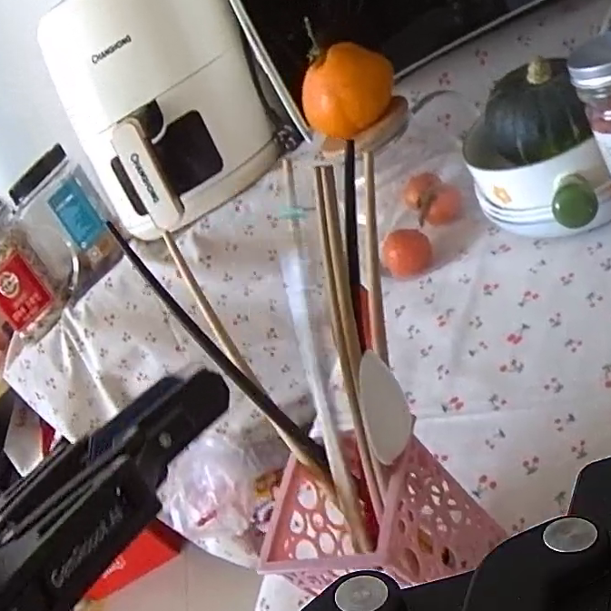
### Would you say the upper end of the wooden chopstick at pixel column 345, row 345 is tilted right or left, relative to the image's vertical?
Left.

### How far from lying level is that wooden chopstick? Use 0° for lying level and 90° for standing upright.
60 deg.

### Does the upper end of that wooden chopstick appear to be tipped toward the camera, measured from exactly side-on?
Yes.

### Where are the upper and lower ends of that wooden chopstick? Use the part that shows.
column 325, row 164 and column 382, row 523

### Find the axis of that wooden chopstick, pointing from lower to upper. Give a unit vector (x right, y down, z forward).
(-0.13, -0.94, -0.31)

